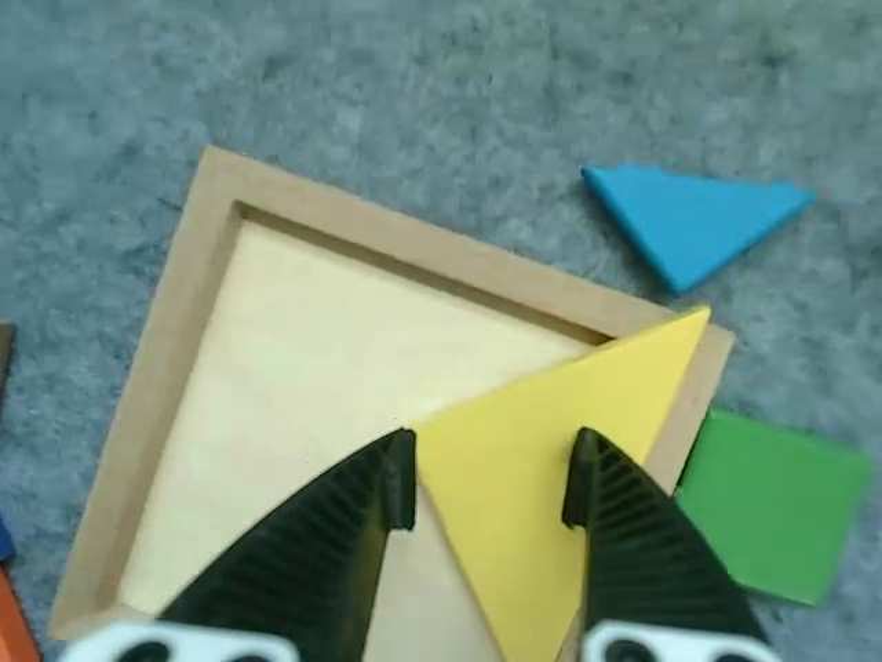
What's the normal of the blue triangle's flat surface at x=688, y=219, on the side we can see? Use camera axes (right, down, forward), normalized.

(-0.12, 0.00, -0.99)

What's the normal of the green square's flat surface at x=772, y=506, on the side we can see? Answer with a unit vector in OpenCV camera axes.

(-0.13, 0.05, -0.99)

